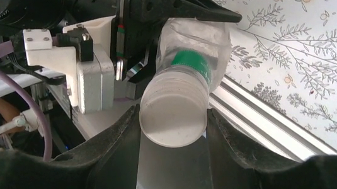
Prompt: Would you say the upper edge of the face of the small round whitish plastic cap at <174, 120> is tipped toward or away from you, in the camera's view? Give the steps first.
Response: Normal (right, down, forward): (-0.04, 0.46, -0.89)
Result: Toward

